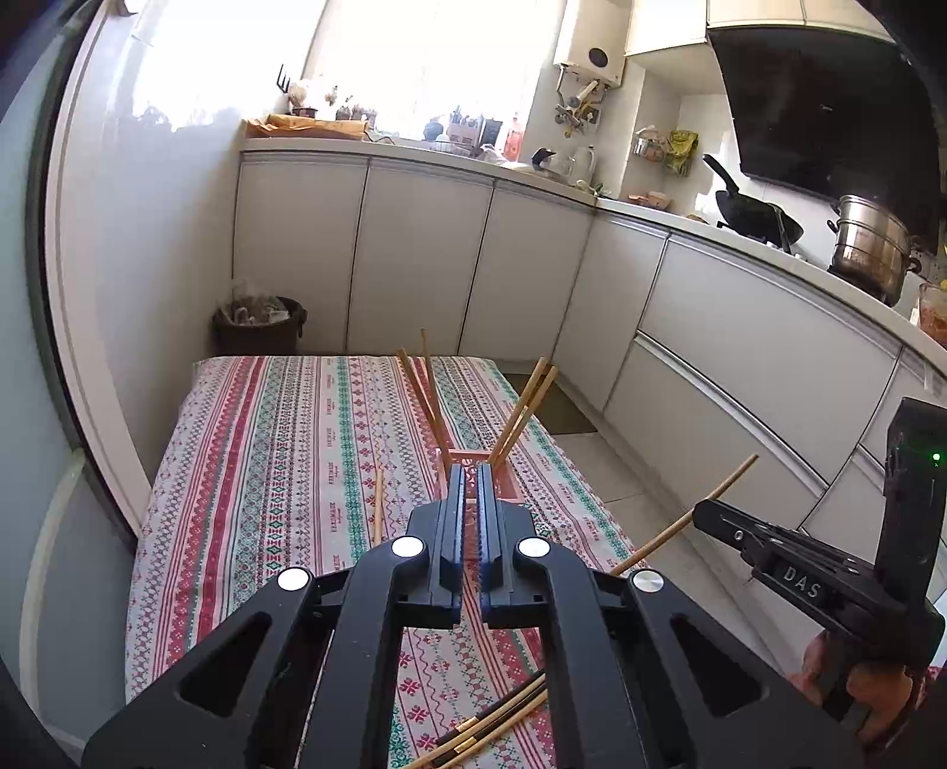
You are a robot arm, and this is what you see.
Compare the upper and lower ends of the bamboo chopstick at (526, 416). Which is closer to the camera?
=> lower
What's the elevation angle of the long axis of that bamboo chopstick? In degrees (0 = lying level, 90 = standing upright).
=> 49 degrees
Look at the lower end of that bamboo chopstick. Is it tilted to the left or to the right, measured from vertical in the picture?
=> left
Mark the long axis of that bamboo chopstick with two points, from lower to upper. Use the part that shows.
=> (495, 466) and (556, 367)
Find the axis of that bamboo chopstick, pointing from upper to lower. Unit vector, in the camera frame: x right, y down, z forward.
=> [-0.54, 0.83, -0.14]
